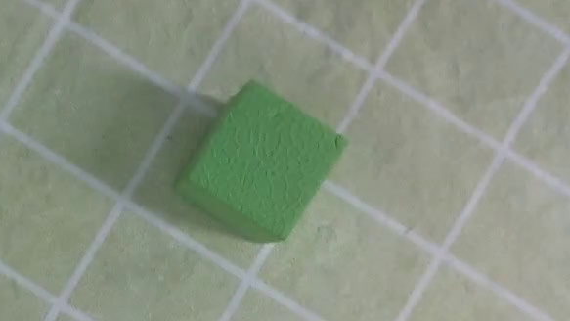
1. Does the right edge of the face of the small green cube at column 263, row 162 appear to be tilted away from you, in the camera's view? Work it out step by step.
Normal (right, down, forward): x=0.25, y=-0.15, z=-0.96
Result: Yes
